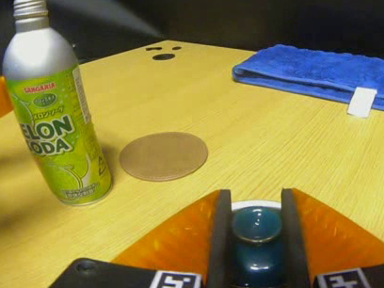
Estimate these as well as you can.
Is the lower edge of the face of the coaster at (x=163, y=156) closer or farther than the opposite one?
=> Closer
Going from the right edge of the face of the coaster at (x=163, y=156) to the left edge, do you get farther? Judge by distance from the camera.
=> Yes
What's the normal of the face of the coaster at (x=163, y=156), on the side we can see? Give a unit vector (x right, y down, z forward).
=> [-0.11, -0.83, -0.55]
